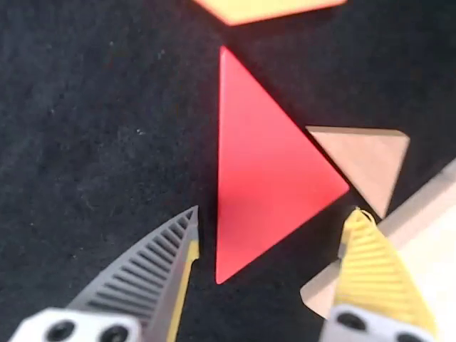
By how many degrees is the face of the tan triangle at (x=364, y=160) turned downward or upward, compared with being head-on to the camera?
down by 27°
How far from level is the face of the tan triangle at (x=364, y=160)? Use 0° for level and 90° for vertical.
3°
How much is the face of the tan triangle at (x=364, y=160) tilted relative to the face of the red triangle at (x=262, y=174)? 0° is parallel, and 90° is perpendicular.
3°
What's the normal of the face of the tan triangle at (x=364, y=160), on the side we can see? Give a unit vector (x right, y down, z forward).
x=0.01, y=0.45, z=-0.89
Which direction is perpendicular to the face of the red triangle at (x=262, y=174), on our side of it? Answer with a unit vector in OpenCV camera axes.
x=0.03, y=0.42, z=-0.91
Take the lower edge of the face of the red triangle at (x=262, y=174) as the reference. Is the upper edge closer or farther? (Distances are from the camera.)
closer
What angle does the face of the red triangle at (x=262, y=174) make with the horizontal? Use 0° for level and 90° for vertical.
1°
